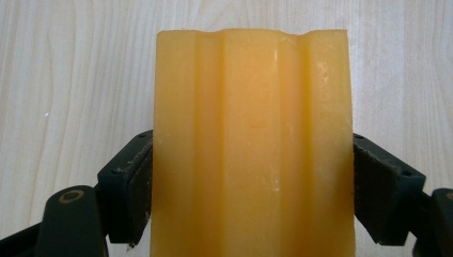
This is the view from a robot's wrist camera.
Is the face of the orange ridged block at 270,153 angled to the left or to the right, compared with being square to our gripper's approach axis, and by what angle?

4 degrees right.

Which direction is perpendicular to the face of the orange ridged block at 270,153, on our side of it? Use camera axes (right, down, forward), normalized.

(0.06, -0.07, -1.00)

